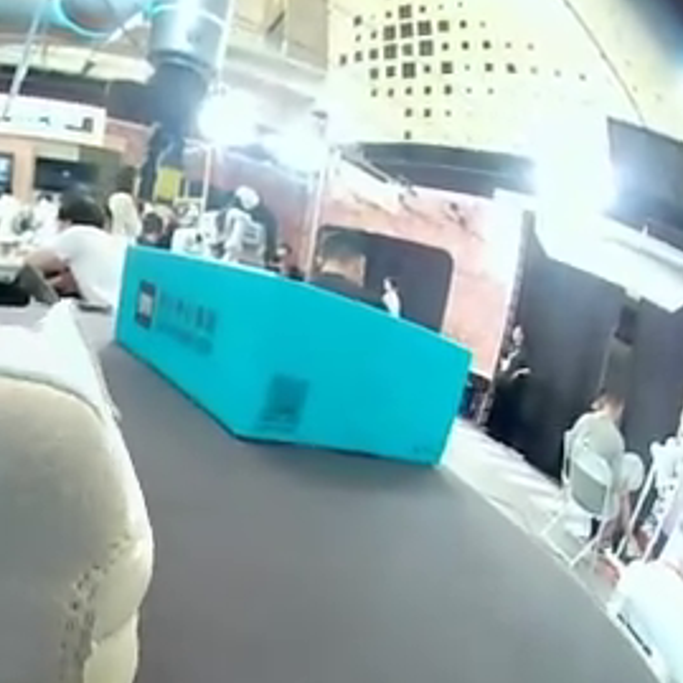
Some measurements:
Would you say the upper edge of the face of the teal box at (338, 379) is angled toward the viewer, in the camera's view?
yep
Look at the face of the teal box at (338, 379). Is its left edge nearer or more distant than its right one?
nearer
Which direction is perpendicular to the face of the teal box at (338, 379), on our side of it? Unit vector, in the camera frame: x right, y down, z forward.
(0.64, 0.24, -0.73)
